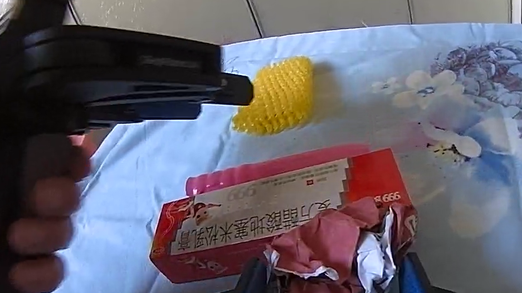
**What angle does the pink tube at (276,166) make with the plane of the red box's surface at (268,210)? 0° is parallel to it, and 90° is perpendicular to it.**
0°.

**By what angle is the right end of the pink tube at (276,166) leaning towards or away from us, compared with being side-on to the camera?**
15° towards.

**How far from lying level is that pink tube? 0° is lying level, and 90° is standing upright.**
1°.

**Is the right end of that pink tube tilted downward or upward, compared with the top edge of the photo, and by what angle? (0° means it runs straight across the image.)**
13° up.

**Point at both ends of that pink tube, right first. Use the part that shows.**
(369,146) and (184,187)

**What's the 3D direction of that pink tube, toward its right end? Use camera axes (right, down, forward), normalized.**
[0.93, -0.22, -0.28]

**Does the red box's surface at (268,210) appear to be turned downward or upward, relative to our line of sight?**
Up.

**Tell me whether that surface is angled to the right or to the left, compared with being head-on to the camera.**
Left.

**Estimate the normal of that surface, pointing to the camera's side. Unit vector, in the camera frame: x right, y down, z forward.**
[-0.35, -0.74, -0.57]

